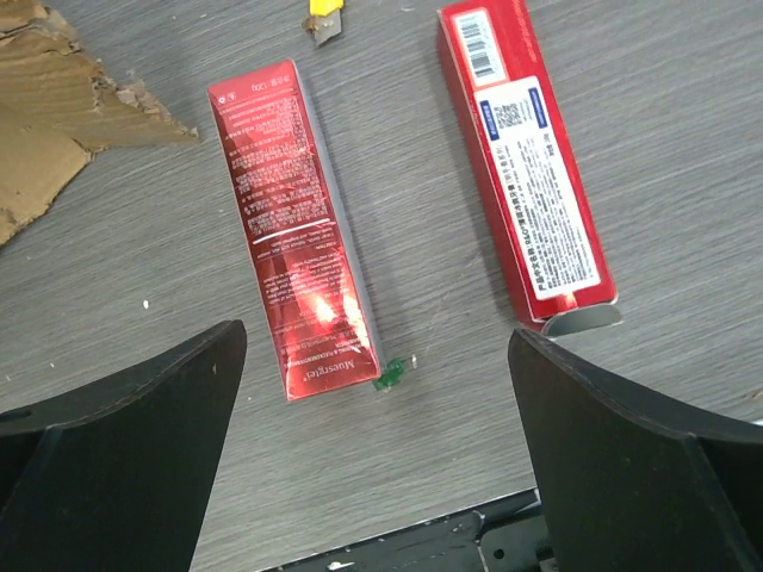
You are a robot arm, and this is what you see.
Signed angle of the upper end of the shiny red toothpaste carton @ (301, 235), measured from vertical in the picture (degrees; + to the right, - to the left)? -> -15
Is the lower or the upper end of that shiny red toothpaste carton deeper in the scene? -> The upper end.
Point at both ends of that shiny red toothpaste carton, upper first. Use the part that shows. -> (256, 67) and (342, 388)
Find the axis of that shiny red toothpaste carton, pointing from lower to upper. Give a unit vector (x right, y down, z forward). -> [-0.27, -0.96, 0.09]
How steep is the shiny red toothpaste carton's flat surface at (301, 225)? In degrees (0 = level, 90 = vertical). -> 1 deg.
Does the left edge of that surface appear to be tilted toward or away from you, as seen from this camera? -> Away.
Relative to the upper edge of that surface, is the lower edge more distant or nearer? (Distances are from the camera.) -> Nearer.
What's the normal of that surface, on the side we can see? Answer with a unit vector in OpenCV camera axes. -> [-0.09, -0.07, -0.99]
